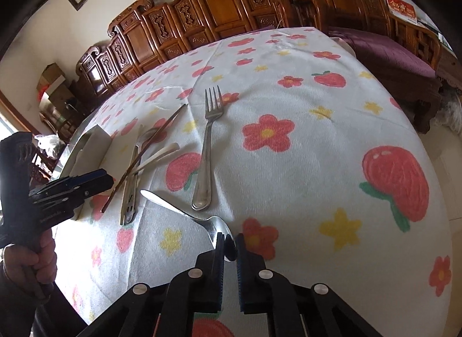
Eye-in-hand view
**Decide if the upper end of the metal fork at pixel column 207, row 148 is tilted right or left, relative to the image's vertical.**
Right

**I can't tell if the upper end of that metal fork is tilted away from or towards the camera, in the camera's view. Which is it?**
Away from the camera

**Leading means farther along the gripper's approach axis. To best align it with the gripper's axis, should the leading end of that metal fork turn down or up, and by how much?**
Turn it down by 49°

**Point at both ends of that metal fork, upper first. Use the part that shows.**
column 217, row 86 and column 199, row 211

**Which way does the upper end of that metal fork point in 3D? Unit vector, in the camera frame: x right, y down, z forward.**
[0.03, -0.82, 0.57]

